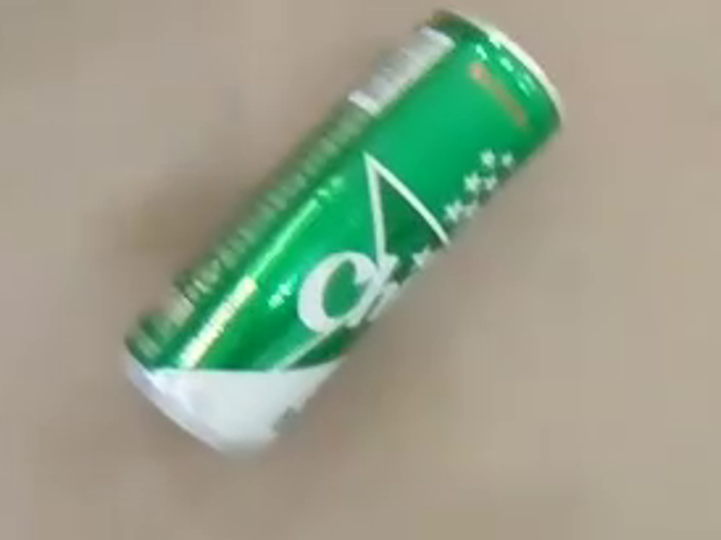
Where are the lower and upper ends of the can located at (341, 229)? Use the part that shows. (181, 429) and (516, 44)
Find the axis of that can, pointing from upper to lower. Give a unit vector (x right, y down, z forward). (-0.64, 0.77, -0.06)
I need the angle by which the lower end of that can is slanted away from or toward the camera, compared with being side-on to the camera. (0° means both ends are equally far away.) Toward by 5 degrees.
